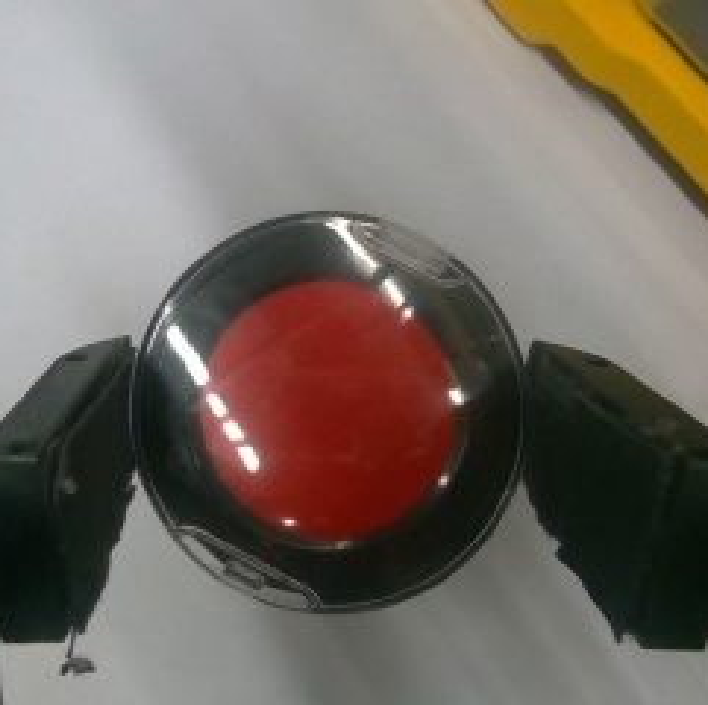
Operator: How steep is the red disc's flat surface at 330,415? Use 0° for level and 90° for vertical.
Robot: 8°
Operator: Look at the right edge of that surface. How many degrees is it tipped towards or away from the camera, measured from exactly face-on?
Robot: 6° away
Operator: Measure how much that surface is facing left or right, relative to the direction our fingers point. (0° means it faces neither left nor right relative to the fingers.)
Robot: 0°
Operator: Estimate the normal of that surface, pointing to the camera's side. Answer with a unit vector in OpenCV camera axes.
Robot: [0.15, -0.13, -0.98]
